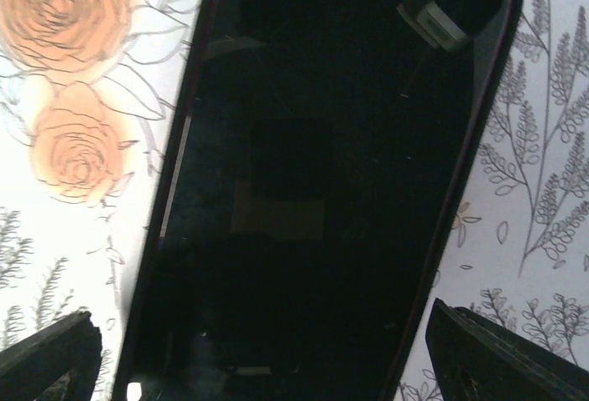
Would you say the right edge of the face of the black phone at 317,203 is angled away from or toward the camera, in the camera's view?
Away from the camera.
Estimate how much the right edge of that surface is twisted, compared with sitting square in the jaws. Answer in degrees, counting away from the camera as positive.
2
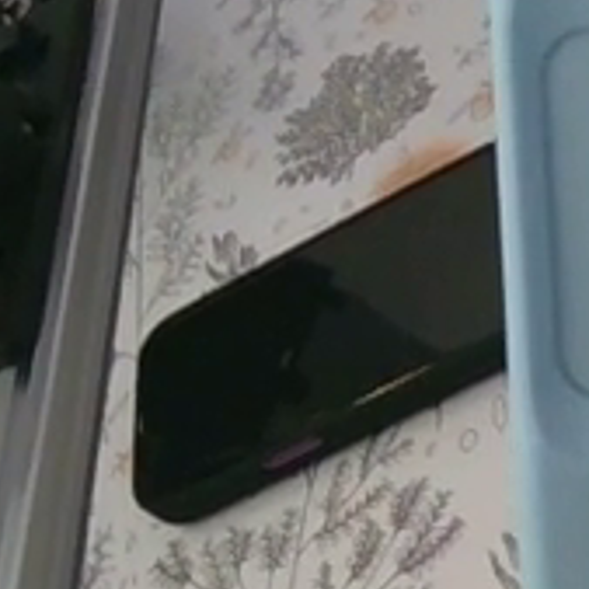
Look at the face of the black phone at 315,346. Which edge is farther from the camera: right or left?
The left edge.
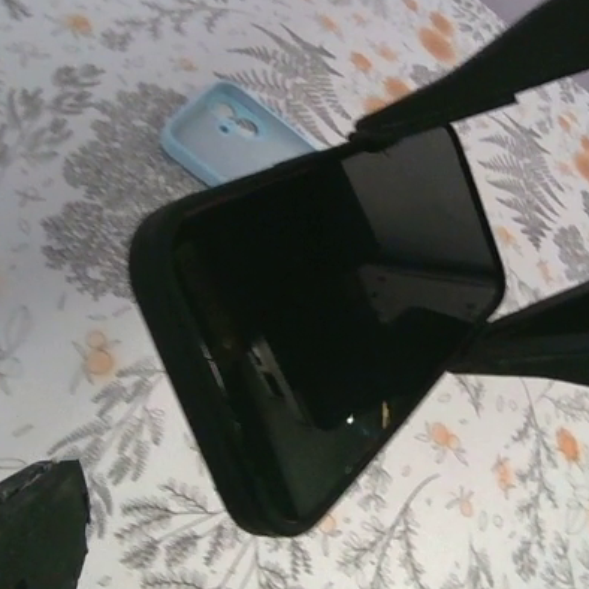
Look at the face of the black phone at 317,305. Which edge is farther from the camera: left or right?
The right edge.
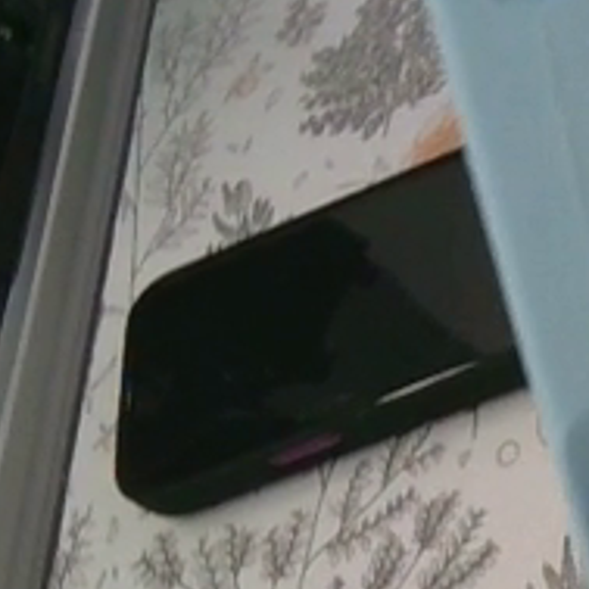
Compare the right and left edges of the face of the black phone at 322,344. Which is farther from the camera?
The left edge.
